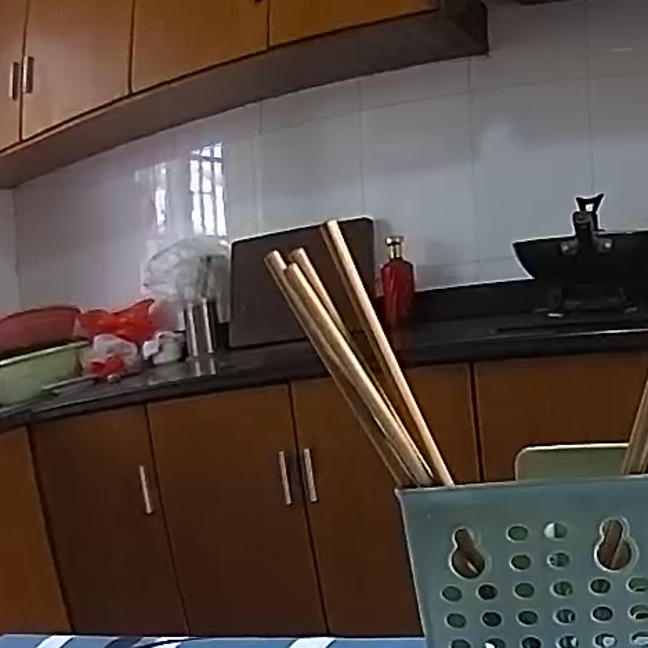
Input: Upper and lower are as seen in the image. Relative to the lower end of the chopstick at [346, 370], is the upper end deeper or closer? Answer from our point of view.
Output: closer
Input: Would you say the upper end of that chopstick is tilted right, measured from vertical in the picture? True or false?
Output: false
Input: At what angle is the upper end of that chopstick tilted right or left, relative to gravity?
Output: left by 25 degrees
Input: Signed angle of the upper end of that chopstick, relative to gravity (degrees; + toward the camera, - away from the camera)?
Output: 17
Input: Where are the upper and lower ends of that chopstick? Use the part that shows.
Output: [274, 250] and [423, 490]
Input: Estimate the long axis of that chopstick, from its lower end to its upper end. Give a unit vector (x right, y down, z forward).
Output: [-0.51, -0.81, -0.28]
